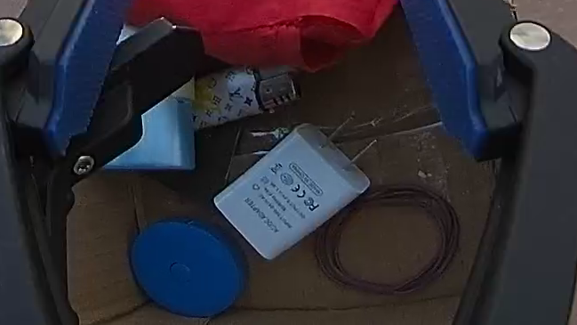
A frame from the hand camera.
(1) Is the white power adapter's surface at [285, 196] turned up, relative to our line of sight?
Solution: no
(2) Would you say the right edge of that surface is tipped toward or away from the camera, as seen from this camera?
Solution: toward
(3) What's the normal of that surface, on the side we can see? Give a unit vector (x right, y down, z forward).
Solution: x=-0.31, y=0.17, z=-0.94
